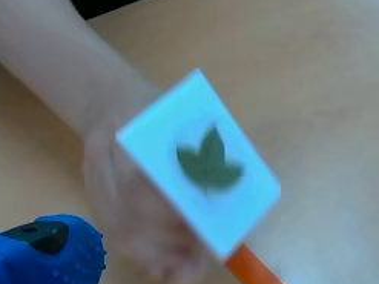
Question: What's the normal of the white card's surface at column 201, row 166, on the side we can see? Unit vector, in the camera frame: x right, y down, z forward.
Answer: x=0.55, y=-0.11, z=-0.83

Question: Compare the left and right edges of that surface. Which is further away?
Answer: The right edge.

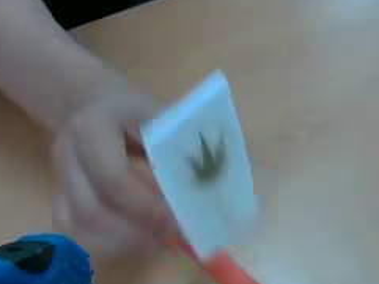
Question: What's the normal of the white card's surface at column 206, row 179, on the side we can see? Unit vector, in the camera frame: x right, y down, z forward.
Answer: x=0.78, y=0.16, z=-0.61

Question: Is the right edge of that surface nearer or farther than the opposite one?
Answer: Farther.

